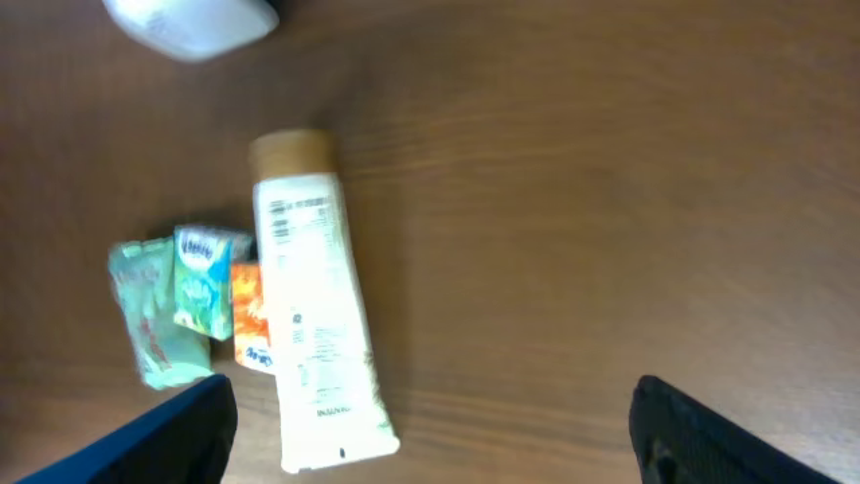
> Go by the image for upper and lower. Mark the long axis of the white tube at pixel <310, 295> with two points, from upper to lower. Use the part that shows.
<285, 132> and <338, 468>
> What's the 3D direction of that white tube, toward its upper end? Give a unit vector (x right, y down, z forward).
(-0.12, -0.98, -0.13)
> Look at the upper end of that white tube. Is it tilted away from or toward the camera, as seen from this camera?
toward
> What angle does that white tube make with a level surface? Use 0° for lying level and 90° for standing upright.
5 degrees
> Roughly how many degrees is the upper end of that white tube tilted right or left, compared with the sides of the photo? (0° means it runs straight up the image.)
9 degrees left
